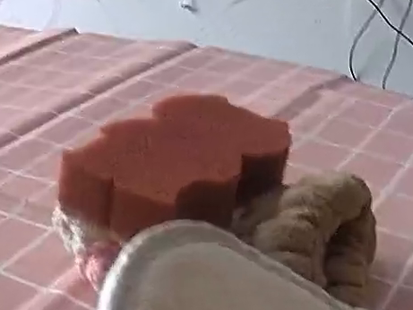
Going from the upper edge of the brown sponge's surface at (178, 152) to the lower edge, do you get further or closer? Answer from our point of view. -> Closer.
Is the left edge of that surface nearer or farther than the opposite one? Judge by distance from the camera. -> Nearer.
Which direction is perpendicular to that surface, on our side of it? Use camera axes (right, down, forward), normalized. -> (0.11, -0.87, -0.47)
